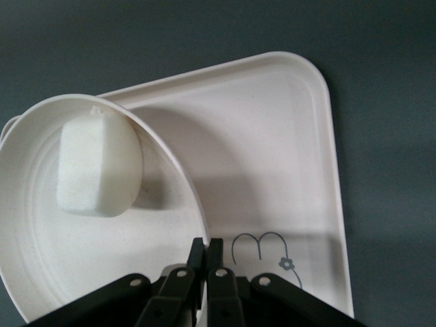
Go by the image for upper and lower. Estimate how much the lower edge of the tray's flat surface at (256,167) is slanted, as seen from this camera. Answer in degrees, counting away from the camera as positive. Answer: 8
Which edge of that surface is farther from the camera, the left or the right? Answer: The left edge
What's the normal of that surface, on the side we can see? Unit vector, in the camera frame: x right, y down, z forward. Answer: (-0.33, 0.12, -0.94)
